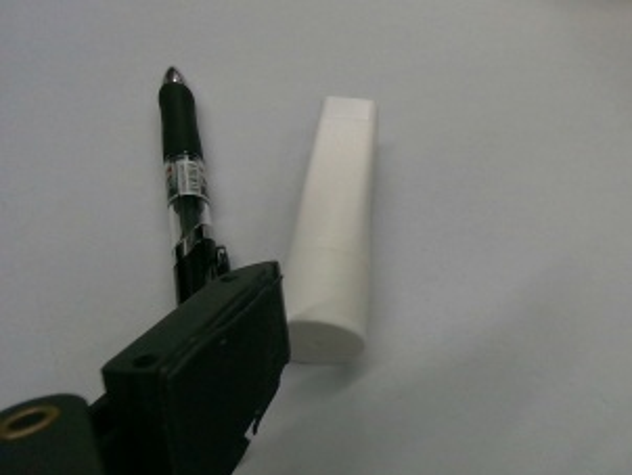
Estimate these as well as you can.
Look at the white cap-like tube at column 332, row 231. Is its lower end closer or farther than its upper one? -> Closer
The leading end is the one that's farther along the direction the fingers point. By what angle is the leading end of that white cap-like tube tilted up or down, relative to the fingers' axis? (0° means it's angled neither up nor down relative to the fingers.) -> 37° up
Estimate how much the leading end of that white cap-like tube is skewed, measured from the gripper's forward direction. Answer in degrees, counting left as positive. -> 4
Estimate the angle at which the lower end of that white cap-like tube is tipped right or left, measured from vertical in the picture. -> 6° left
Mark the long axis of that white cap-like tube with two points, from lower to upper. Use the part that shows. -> column 318, row 363 and column 347, row 97
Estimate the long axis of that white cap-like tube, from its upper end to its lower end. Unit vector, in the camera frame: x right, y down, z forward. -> [-0.10, 0.79, -0.60]
